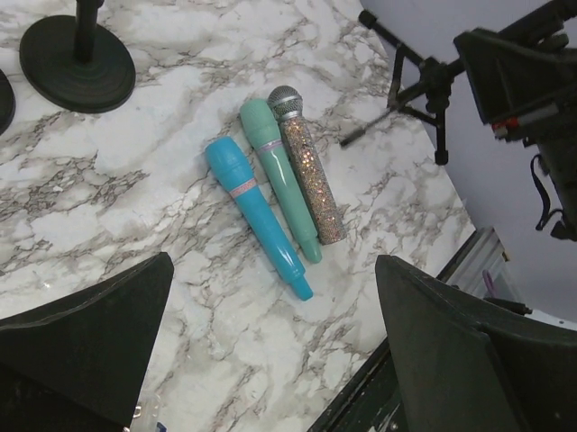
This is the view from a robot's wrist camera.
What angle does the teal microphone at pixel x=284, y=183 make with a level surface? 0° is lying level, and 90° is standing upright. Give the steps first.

Ends: upper x=250, y=100; lower x=317, y=262
Axis, lower to upper (right, down, forward): [-0.38, -0.92, -0.10]
Up: [0.53, -0.21, -0.82]
Result: 4°.

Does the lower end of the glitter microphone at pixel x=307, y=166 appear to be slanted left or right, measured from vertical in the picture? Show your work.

Ends: lower x=335, y=242; upper x=278, y=86
Result: Right.

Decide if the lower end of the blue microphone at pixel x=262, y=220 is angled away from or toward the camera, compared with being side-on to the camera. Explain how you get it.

Ends: lower x=308, y=298; upper x=216, y=140
Axis, upper to lower (right, down, forward): [0.48, 0.85, 0.19]
Result: Away.

